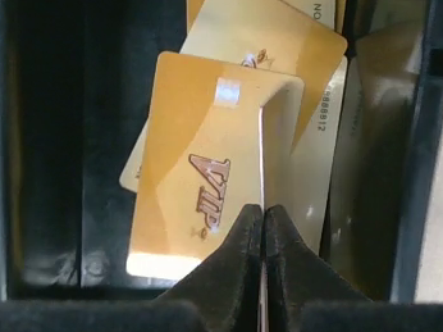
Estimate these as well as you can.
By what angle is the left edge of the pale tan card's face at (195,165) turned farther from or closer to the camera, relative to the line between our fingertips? Closer to the camera by 9 deg
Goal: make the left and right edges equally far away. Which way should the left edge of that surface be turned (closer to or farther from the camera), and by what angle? Turn it farther from the camera by 1 deg
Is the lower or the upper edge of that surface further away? The lower edge
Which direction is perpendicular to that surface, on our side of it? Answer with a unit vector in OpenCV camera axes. (0.07, 0.24, -0.97)
